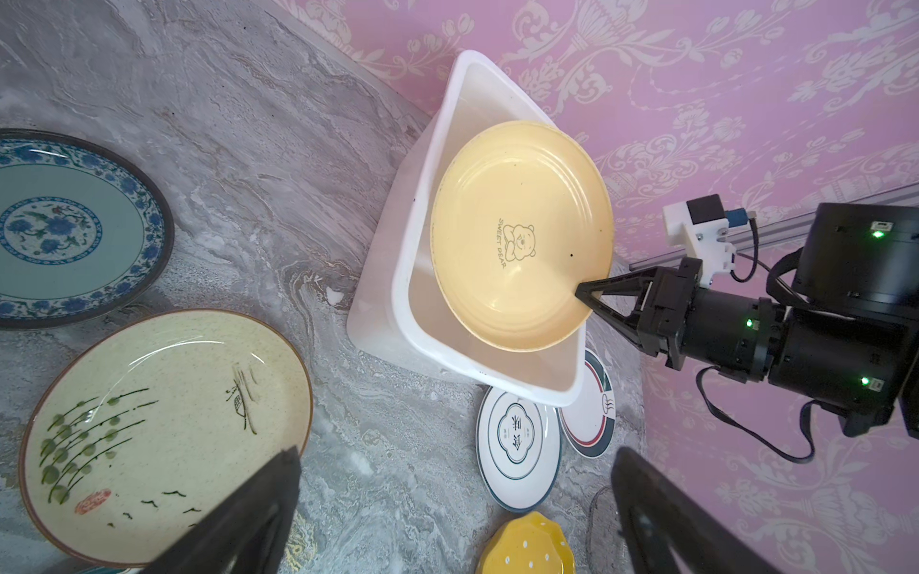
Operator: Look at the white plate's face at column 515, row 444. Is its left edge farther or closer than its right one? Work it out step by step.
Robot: Normal (right, down, forward): (0.60, -0.25, -0.76)
Result: closer
